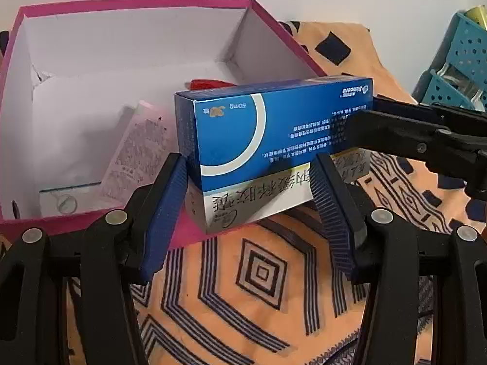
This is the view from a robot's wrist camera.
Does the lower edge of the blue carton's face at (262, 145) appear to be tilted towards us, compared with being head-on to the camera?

No

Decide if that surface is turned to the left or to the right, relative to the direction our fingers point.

Right

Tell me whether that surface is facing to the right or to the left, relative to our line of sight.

Right

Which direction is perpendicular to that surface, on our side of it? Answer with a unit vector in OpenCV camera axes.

[0.47, 0.34, -0.81]

